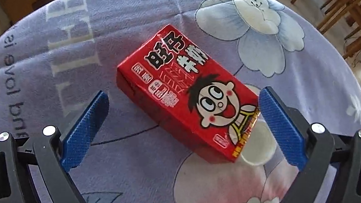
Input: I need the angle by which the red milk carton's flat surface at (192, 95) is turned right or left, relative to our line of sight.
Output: 20 degrees right
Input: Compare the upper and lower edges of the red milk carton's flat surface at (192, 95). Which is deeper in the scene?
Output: upper
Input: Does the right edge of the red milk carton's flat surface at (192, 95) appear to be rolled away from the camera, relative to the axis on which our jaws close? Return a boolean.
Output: true
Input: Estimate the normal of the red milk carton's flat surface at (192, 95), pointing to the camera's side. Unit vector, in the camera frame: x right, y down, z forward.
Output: x=0.27, y=-0.23, z=-0.94
